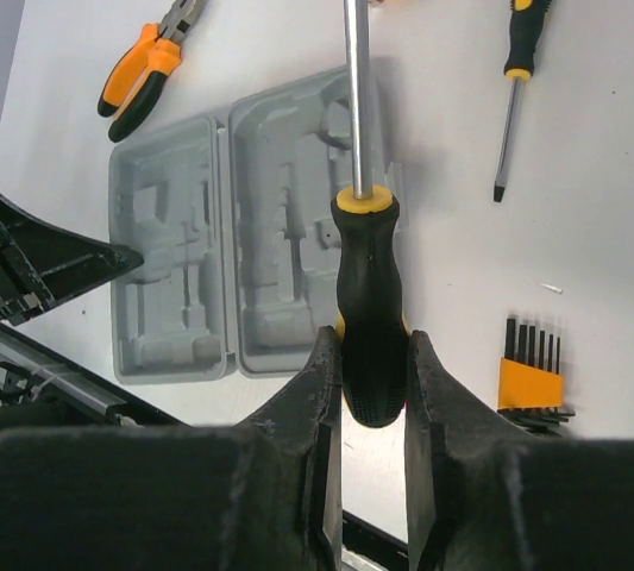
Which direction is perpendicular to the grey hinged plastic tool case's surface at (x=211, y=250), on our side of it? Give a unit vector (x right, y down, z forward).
[-0.52, -0.07, -0.85]
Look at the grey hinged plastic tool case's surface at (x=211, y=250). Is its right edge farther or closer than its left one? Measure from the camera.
closer
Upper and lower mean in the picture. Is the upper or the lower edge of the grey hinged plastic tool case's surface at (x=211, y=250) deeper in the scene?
the upper edge
